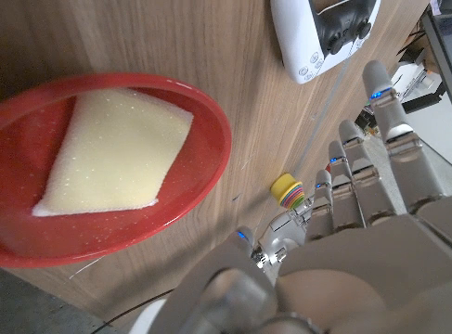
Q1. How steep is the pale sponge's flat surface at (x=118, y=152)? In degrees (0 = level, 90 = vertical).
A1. 11°

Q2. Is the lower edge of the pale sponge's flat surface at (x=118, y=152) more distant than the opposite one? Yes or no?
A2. yes

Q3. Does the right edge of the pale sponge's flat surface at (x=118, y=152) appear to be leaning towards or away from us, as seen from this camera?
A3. away

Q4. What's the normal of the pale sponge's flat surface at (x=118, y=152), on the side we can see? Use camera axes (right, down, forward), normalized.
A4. [0.50, 0.56, -0.66]

